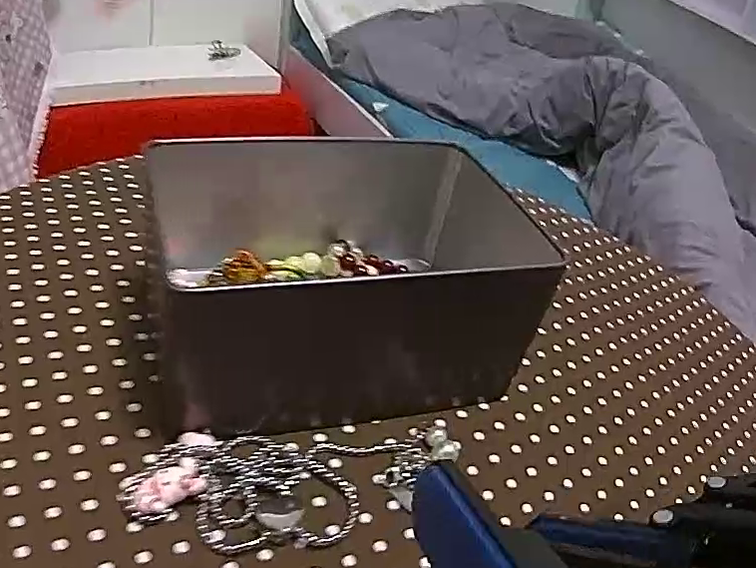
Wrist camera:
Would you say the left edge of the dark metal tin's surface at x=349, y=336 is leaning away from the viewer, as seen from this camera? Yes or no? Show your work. Normal (right, down, forward): (0.37, 0.62, -0.69)
Result: No.
